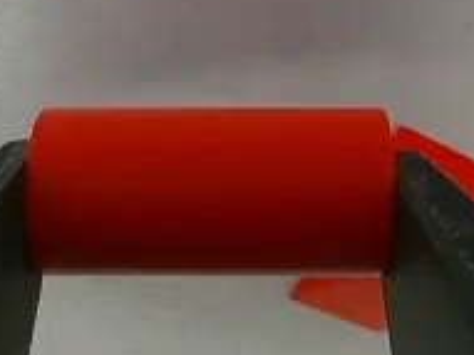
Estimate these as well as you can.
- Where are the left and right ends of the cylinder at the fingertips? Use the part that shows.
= (x=26, y=191) and (x=394, y=196)
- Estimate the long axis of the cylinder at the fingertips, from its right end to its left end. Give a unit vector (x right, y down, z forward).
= x=-1.00, y=-0.01, z=0.03
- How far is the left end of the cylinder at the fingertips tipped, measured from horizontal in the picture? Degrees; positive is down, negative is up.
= -1
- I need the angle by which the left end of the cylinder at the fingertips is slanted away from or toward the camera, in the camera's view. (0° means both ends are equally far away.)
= Away by 3 degrees.
